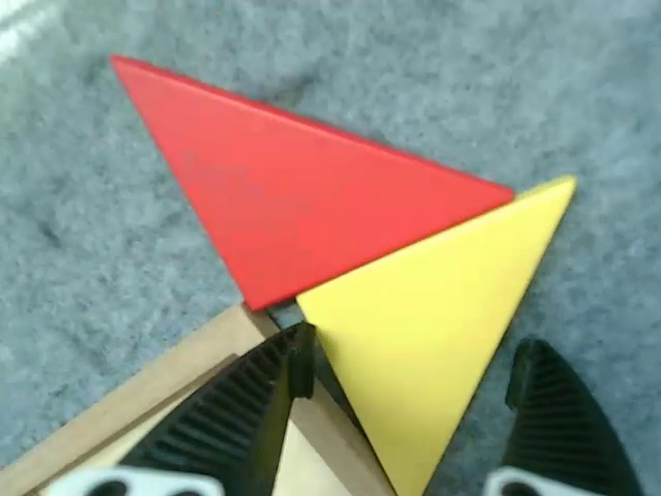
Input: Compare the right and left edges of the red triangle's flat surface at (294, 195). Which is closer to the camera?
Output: right
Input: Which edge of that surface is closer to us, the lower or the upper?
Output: upper
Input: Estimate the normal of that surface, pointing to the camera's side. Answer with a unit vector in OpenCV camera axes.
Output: (-0.20, 0.29, -0.93)
